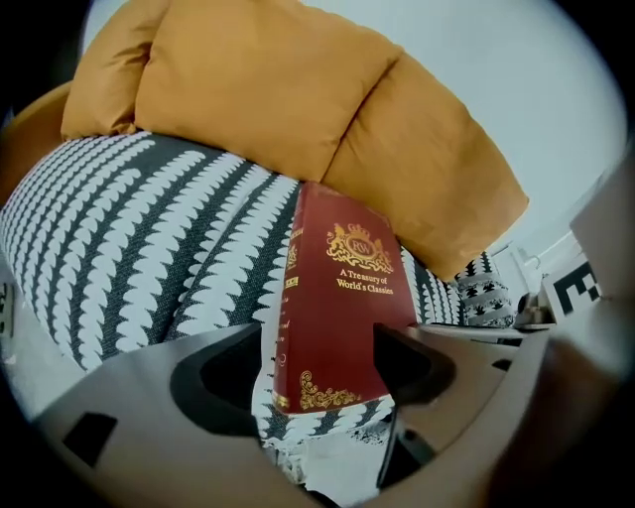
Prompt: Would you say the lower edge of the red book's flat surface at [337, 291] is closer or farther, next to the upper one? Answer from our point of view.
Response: closer

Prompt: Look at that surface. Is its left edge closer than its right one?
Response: yes

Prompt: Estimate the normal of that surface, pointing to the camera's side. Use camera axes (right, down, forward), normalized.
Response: x=0.39, y=-0.48, z=-0.79

